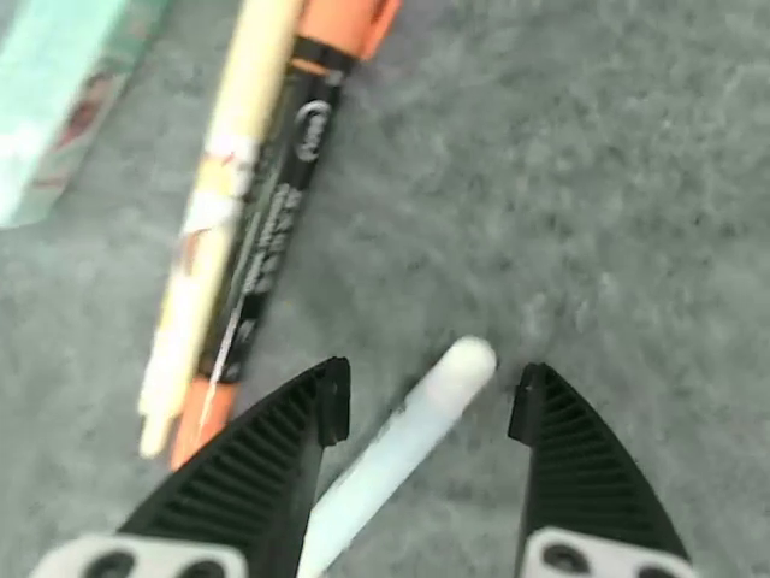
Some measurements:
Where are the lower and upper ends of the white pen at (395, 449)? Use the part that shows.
(292, 570) and (487, 342)

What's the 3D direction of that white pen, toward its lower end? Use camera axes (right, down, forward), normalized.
(-0.61, 0.77, 0.20)

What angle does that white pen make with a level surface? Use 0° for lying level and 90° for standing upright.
1°

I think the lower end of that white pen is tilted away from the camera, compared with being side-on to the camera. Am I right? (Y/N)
Y

